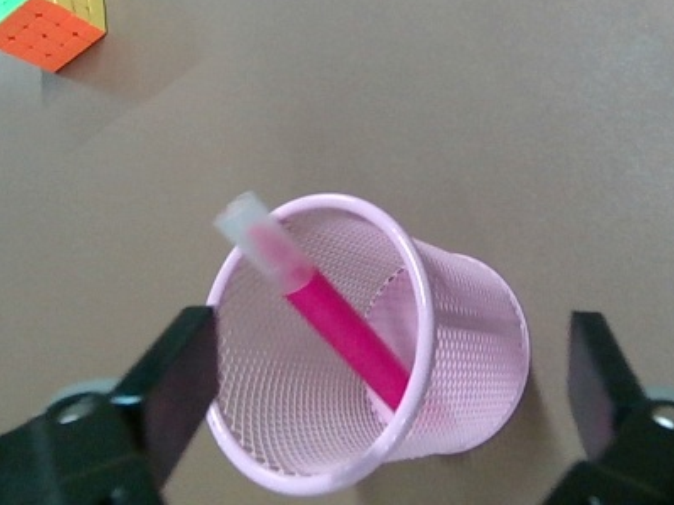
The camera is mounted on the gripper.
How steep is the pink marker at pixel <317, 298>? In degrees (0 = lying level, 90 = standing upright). 46°
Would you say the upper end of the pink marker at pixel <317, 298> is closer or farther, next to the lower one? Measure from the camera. closer
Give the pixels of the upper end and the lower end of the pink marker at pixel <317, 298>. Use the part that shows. <230, 203> and <406, 397>
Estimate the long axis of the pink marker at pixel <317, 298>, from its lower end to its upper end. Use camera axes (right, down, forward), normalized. [-0.63, -0.72, -0.29]
